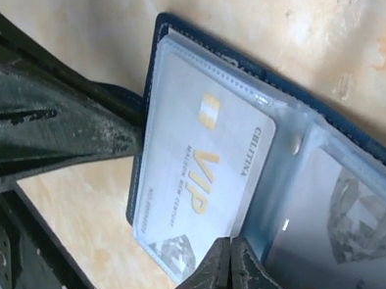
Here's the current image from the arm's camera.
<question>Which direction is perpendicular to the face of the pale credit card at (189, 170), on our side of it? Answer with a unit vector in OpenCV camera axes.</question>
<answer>x=-0.75, y=0.12, z=-0.65</answer>
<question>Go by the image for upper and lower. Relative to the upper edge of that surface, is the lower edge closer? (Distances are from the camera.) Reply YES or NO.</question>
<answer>NO</answer>
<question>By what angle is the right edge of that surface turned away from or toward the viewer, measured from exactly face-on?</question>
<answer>Toward by 50°.</answer>
